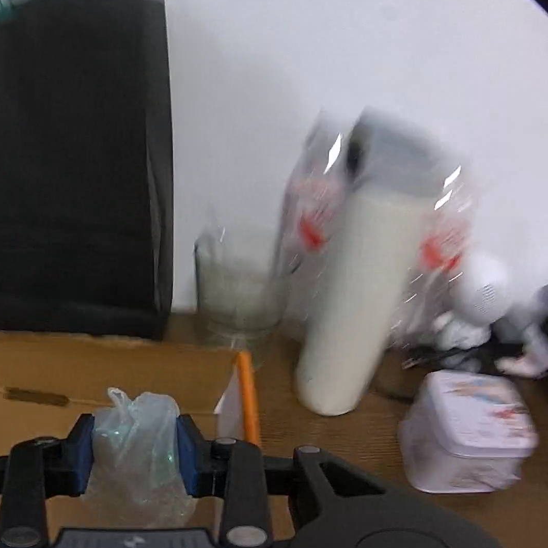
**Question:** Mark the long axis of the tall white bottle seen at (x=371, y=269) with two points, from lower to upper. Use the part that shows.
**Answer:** (x=317, y=413) and (x=403, y=121)

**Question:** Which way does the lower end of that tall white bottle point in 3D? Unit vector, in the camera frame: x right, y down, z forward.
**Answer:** (-0.16, 0.86, 0.48)

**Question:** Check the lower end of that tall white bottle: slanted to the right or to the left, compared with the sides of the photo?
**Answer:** to the left

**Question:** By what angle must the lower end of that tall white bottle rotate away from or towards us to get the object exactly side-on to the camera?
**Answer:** turn it 29° towards us

